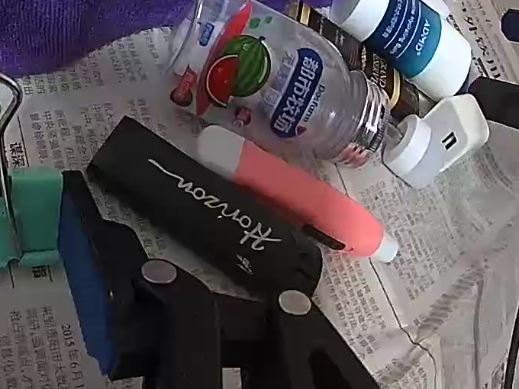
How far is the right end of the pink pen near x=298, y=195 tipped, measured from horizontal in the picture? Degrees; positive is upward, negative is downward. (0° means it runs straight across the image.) -32
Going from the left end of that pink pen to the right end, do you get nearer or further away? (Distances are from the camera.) Further away.
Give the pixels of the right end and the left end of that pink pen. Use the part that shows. x=394, y=257 and x=198, y=134
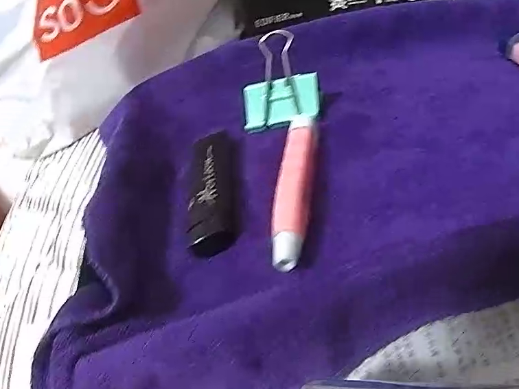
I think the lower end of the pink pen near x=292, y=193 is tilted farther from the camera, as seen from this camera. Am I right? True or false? False.
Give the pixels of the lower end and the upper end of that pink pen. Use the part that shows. x=285, y=272 and x=304, y=115
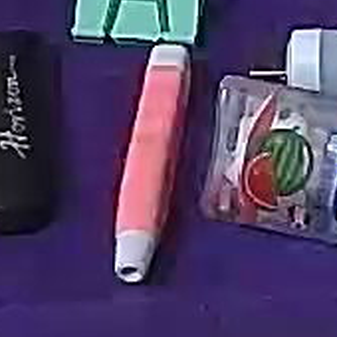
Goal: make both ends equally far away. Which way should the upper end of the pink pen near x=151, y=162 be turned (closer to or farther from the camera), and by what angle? Turn it 41° closer to the camera.
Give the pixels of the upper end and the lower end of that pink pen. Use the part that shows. x=173, y=44 and x=129, y=280
